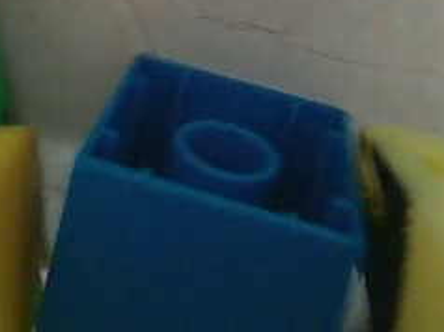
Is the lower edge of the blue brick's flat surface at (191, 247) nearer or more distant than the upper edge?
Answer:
more distant
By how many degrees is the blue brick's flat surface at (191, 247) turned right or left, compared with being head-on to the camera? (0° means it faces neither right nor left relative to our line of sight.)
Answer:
7° left
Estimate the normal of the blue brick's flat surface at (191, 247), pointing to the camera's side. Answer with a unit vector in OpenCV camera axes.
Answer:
(-0.08, 0.35, -0.94)
